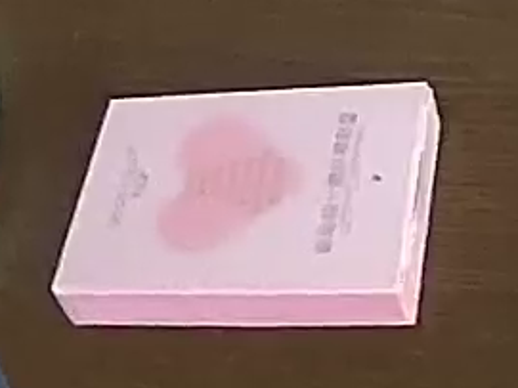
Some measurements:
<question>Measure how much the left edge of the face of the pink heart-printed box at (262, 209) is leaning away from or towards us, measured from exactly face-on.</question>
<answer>away from us by 19°</answer>
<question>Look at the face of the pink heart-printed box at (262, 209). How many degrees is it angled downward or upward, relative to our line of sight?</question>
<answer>upward by 37°</answer>
